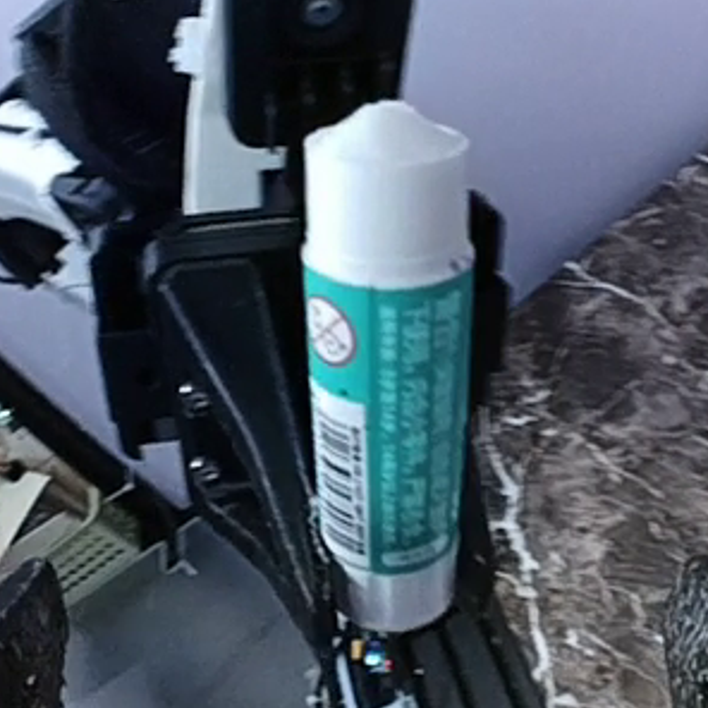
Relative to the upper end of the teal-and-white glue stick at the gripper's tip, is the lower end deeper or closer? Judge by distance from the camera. deeper
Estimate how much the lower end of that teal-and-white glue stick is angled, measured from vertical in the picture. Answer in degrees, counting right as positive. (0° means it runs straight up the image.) 1
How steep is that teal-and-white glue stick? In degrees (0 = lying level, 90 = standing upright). 54 degrees
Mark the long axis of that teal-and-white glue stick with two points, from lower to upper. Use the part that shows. [397, 632] and [384, 102]
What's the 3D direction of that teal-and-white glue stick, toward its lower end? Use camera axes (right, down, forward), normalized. (0.04, 0.88, 0.47)
